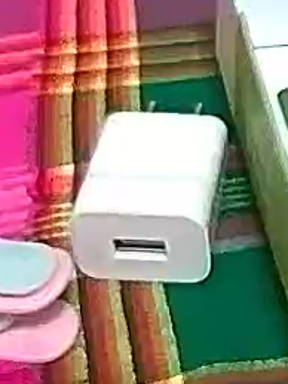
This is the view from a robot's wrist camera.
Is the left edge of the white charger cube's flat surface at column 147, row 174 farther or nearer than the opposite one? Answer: Farther
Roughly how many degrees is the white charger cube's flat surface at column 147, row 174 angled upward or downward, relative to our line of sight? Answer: Up by 52 deg
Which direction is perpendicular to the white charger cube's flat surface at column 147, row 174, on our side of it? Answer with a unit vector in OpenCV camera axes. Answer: [-0.09, -0.77, -0.63]
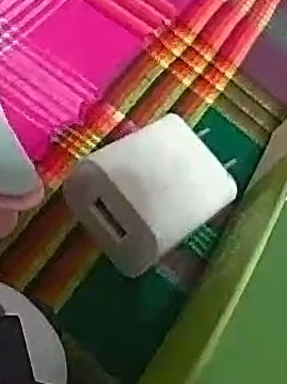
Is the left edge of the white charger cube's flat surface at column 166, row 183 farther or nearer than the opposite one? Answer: Nearer
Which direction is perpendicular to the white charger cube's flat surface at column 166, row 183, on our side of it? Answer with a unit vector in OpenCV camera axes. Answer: [0.46, -0.52, -0.72]
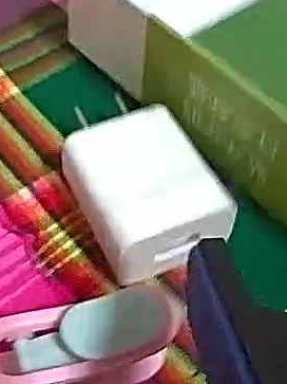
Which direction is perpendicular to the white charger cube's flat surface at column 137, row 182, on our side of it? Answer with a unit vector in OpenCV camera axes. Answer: [0.03, -0.60, -0.80]
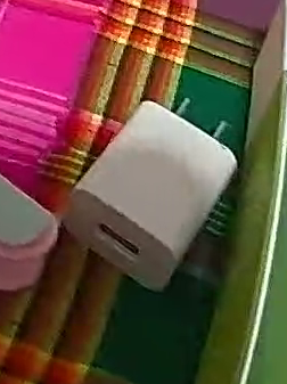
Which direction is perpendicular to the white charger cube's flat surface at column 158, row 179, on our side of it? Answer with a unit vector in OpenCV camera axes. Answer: [0.23, -0.57, -0.79]
